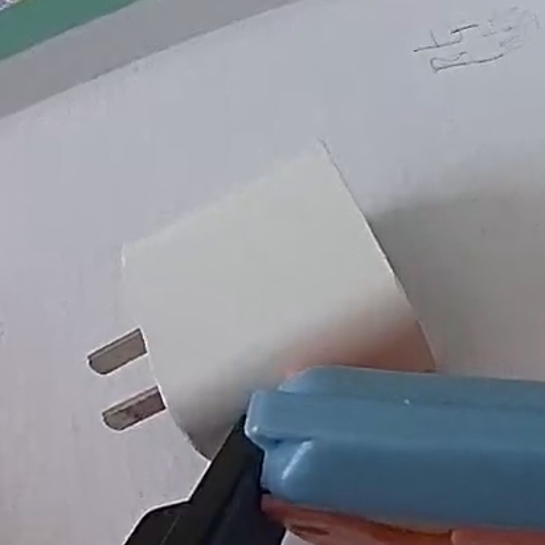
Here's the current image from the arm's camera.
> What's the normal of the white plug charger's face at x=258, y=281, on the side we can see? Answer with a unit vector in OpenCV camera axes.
(-0.34, -0.48, -0.81)
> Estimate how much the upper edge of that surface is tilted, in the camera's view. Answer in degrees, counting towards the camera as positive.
-31
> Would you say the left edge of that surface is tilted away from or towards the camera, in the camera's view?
away
